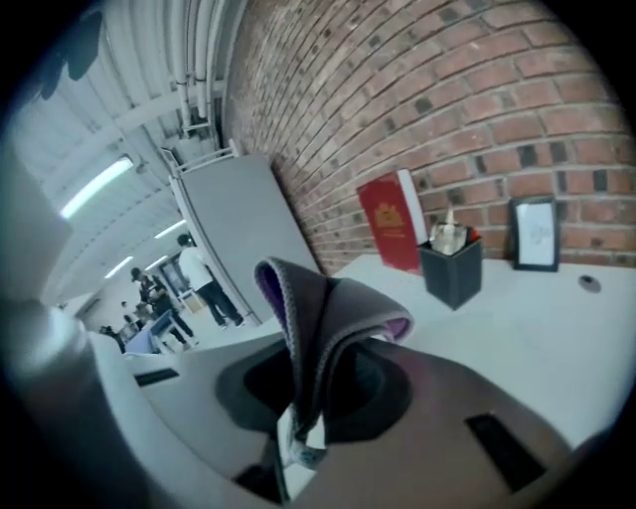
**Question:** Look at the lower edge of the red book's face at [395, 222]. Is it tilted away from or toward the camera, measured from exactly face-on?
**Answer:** away

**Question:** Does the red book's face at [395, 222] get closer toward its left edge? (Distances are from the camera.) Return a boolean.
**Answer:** false

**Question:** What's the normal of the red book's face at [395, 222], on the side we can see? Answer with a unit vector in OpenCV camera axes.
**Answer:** (-0.87, 0.46, -0.20)

